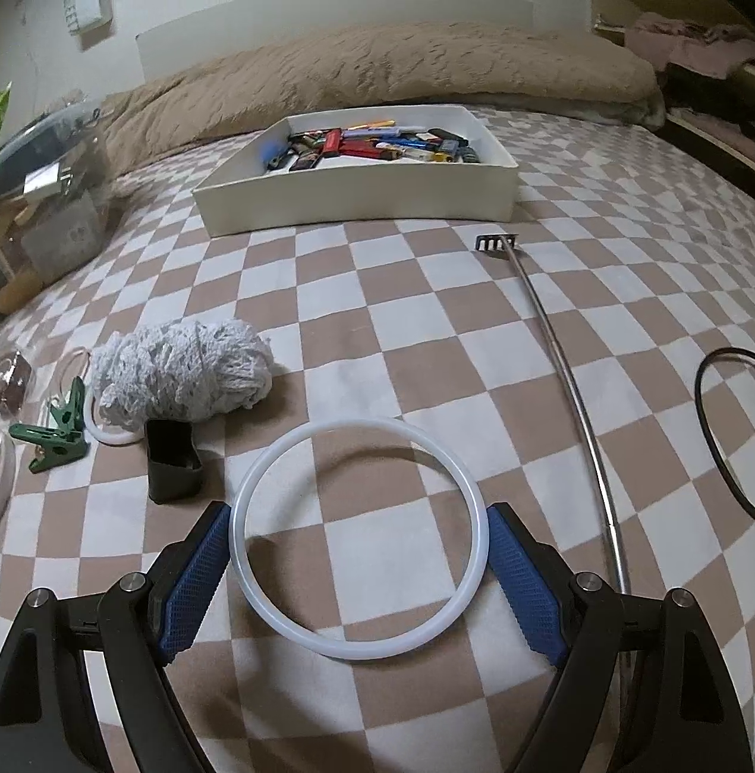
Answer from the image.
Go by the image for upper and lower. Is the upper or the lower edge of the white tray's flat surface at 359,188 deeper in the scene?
lower

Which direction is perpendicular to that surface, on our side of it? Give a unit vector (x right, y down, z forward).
x=-0.08, y=0.78, z=-0.62

